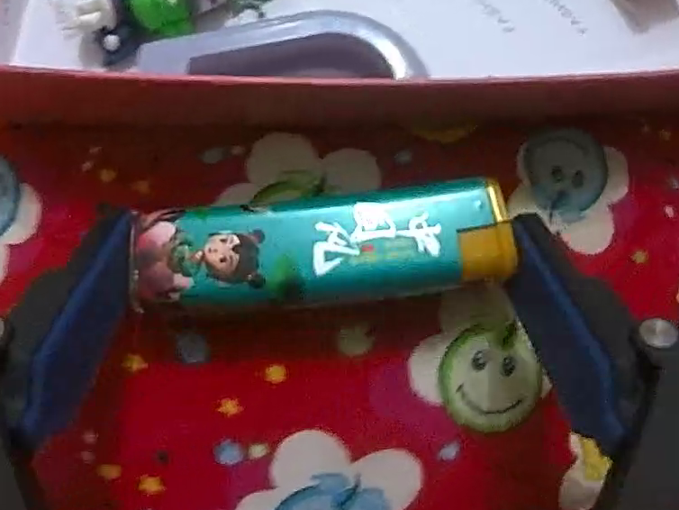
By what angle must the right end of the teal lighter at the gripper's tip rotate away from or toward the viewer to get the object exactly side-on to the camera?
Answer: 0°.
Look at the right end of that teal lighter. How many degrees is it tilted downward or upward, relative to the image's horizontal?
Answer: Upward by 6°.
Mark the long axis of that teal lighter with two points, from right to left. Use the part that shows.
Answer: (514, 226) and (127, 266)
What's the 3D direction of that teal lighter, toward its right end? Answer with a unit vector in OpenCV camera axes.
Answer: x=0.99, y=-0.11, z=0.03
